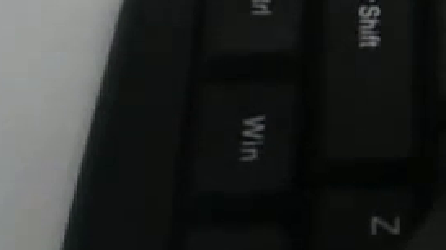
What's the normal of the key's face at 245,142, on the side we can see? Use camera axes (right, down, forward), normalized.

x=-0.27, y=-0.33, z=-0.90

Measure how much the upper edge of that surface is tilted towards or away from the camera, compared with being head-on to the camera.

away by 19 degrees

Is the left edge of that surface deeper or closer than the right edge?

deeper

